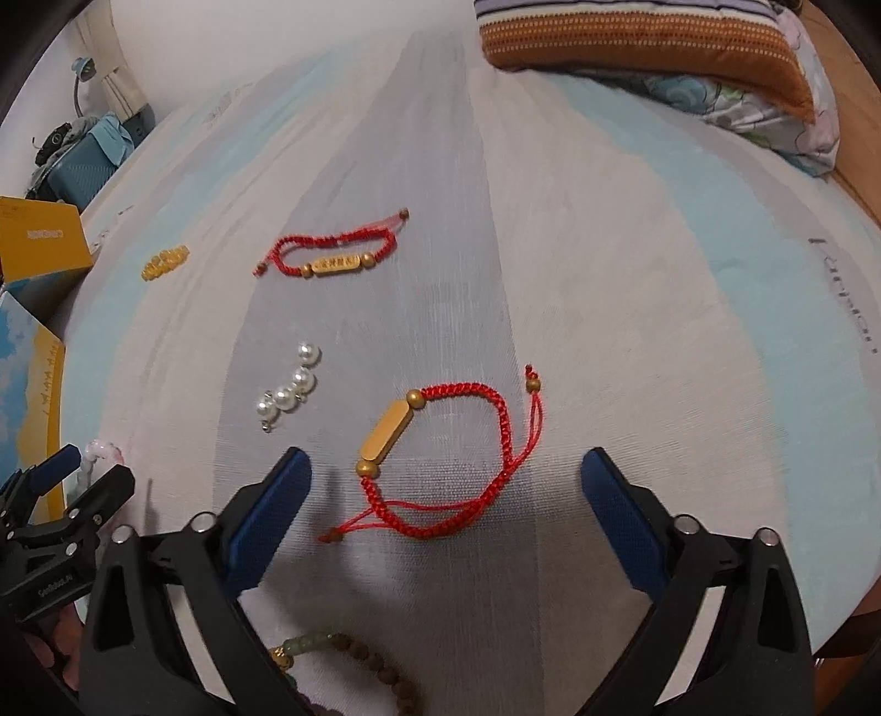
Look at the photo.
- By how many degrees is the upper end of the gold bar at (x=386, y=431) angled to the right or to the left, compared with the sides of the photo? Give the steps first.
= Ends: upper (x=407, y=402); lower (x=366, y=461)
Result: 35° right.
